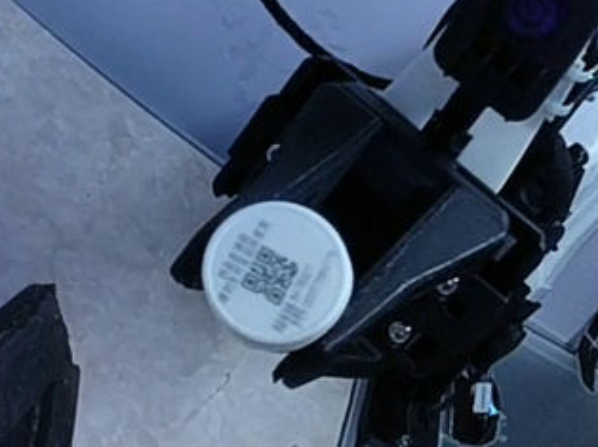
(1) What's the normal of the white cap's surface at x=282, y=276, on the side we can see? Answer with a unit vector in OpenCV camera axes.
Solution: (0.14, -0.35, -0.93)
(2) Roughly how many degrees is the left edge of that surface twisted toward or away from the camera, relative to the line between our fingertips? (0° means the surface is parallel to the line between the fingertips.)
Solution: 13 degrees toward
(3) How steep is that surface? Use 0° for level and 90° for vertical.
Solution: 38 degrees
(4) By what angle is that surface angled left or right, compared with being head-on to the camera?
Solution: 7 degrees right
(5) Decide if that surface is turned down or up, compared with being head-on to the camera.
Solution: Up
